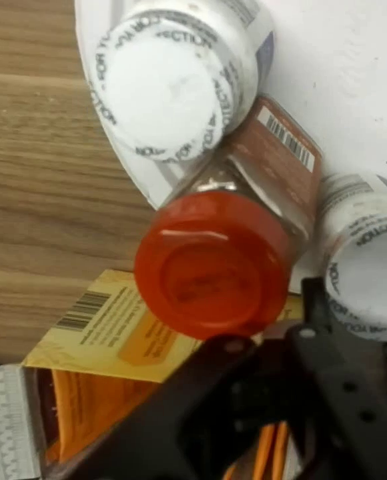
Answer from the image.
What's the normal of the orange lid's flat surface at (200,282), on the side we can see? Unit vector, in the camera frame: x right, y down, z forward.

x=-0.30, y=0.41, z=-0.86

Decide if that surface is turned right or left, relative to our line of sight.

left

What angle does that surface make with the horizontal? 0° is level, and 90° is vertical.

2 degrees

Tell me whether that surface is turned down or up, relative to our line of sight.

down

